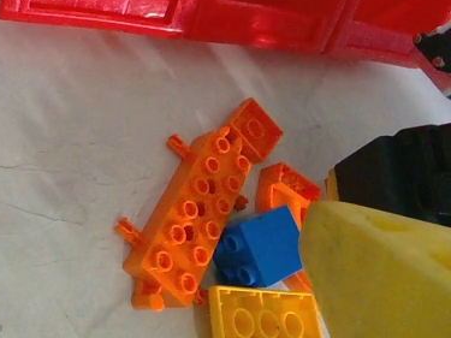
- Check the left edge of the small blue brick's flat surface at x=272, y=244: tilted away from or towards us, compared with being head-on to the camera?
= Towards
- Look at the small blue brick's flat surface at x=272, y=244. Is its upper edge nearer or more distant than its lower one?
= More distant
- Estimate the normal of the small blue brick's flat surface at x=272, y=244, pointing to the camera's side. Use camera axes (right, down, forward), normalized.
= [0.62, -0.29, -0.73]
